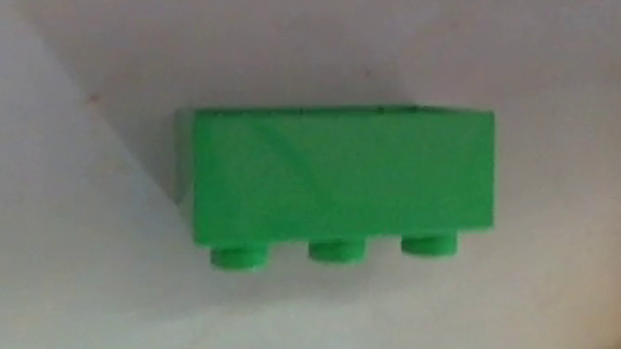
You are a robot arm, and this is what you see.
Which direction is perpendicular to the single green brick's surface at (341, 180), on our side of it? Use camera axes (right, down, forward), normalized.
(0.24, 0.13, -0.96)
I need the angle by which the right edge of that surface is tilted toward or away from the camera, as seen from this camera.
Away by 17°.
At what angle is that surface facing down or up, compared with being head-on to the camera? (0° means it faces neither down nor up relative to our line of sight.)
Down by 8°.
